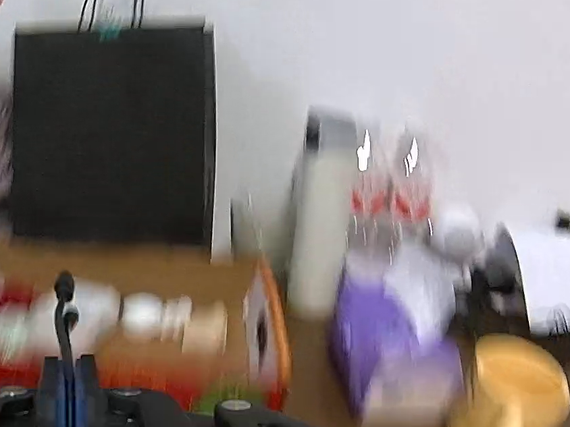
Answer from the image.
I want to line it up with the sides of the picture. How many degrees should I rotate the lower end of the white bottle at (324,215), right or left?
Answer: turn it 7° right
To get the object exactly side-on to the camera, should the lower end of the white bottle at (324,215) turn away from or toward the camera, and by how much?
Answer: turn it 17° toward the camera
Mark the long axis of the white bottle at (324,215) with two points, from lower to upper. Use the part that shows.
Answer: (306,319) and (334,110)
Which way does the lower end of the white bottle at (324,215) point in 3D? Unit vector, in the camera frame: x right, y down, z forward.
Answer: [-0.11, 0.95, 0.29]
